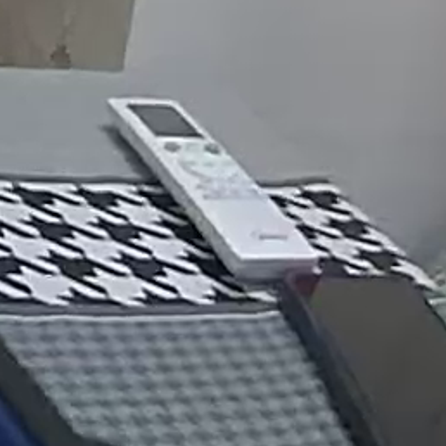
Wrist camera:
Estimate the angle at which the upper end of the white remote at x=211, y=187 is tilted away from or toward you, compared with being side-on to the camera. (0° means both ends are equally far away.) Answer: Away by 51 degrees
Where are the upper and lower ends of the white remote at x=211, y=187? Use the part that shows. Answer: x=119, y=89 and x=299, y=287
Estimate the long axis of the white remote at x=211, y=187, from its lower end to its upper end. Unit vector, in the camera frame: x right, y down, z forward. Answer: [-0.46, -0.48, 0.74]
